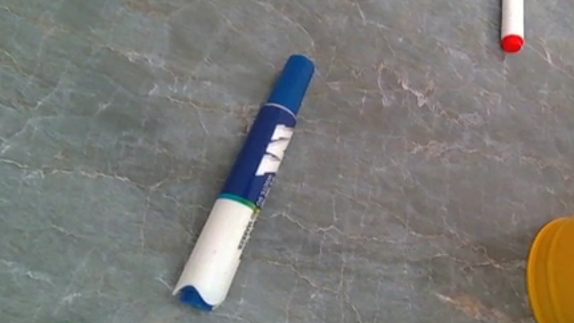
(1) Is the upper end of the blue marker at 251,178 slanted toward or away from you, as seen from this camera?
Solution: Away
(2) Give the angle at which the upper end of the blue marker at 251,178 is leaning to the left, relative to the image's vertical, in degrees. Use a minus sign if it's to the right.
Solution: -24
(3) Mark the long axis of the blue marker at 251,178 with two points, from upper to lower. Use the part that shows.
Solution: 305,56 and 195,306
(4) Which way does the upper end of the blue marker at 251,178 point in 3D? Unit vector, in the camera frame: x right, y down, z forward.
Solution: x=0.34, y=-0.84, z=0.43
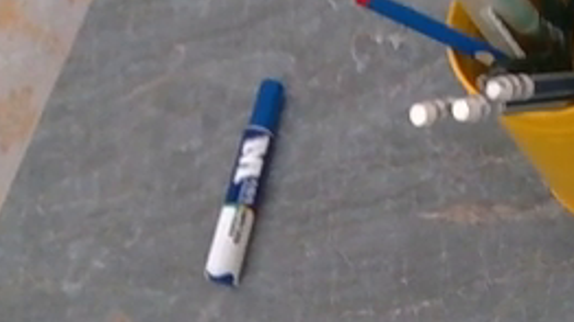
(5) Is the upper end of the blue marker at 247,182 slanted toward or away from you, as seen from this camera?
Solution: Away
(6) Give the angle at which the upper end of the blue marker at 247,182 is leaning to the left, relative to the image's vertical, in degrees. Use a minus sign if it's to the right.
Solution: -16
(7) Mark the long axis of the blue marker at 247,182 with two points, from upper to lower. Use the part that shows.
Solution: 275,80 and 219,282
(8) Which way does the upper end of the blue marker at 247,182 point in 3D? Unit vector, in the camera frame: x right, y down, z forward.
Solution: x=0.25, y=-0.90, z=0.36
